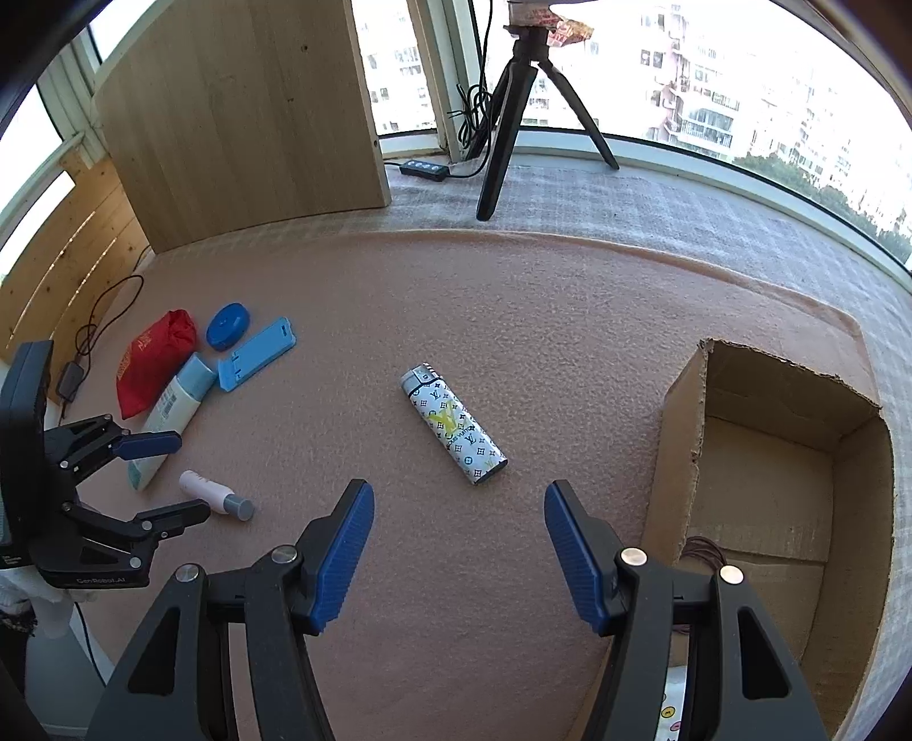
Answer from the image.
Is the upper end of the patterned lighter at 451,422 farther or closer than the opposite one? Farther
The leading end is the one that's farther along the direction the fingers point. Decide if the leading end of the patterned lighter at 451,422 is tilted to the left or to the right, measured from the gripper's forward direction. Left
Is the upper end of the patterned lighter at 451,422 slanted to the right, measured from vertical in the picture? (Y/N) N
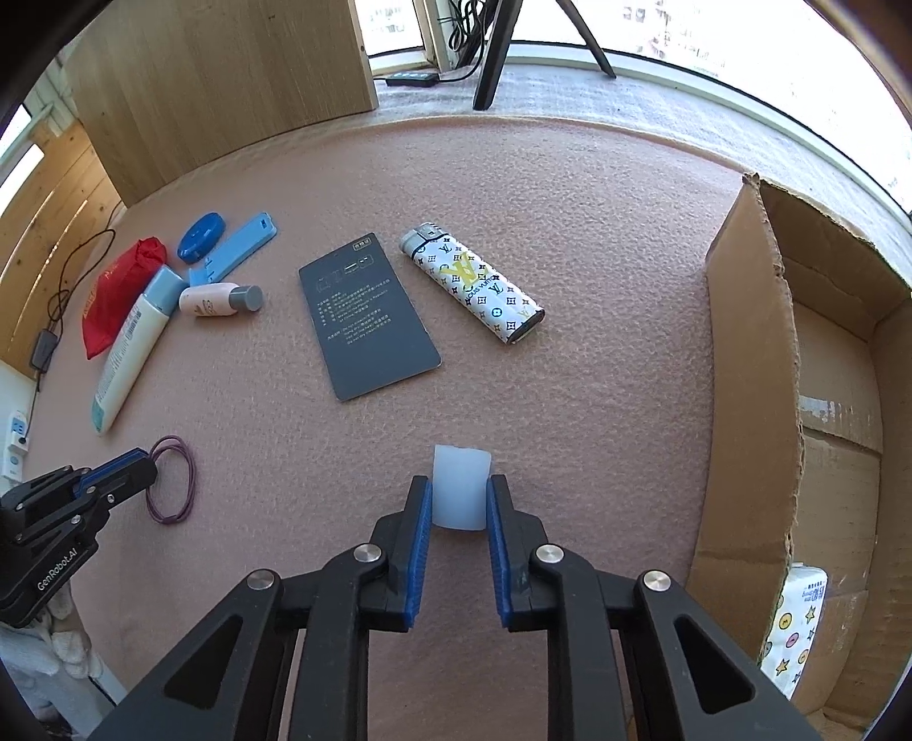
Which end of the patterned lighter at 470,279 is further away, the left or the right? Left
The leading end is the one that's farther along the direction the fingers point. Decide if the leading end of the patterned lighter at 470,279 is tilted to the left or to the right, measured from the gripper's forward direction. Left
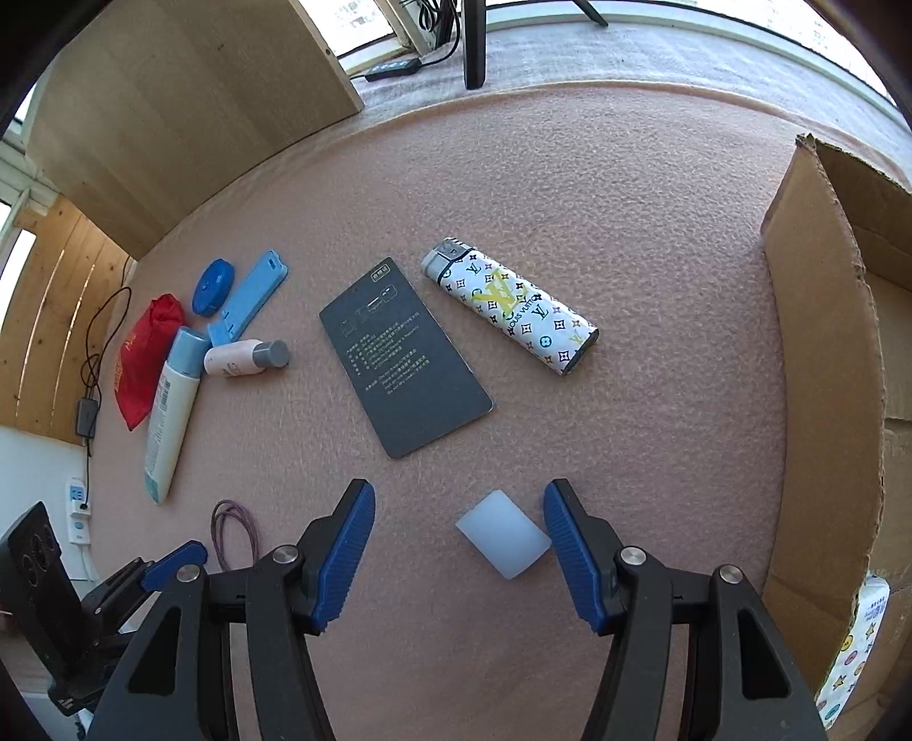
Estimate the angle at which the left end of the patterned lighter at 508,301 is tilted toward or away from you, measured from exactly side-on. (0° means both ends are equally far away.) Away by 29°
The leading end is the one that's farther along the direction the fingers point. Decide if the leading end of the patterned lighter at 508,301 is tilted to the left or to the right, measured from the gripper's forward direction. Left
